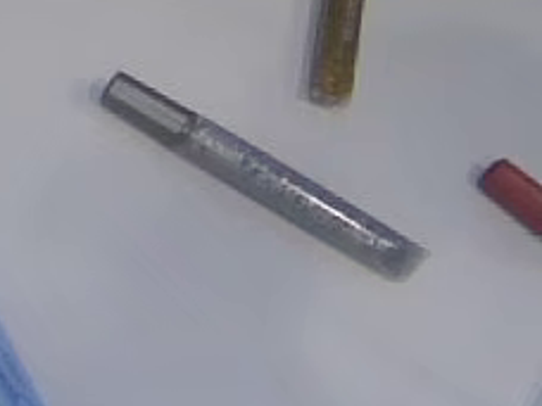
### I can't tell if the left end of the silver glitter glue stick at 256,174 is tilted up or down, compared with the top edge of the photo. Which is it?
up

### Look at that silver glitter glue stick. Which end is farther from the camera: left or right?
the right end

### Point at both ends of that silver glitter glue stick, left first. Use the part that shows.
108,83 and 412,271

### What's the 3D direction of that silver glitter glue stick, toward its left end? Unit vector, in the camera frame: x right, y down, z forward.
x=-0.79, y=-0.54, z=-0.28

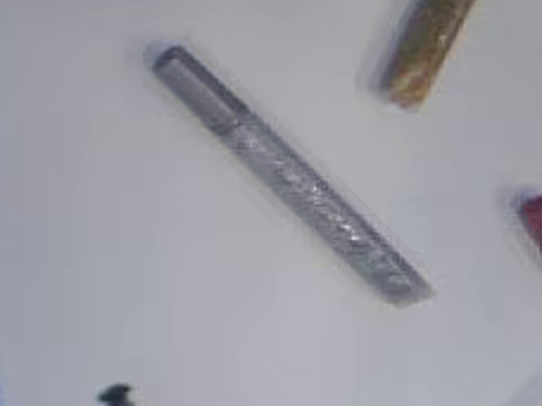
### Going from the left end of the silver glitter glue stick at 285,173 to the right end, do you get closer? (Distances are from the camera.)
no

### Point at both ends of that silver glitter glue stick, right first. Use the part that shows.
417,304 and 164,52

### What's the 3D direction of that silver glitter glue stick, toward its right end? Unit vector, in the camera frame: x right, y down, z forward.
x=0.60, y=0.65, z=0.47

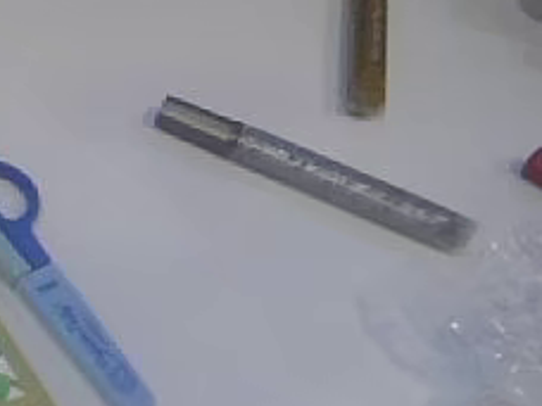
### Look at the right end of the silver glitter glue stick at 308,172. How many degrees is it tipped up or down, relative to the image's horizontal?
down by 23 degrees

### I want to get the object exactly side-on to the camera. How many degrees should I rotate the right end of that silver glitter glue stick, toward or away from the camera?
turn it toward the camera by 8 degrees

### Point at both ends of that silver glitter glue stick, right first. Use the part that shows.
469,239 and 159,110

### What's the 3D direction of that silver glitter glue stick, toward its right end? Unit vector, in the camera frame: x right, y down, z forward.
x=0.89, y=0.44, z=0.12

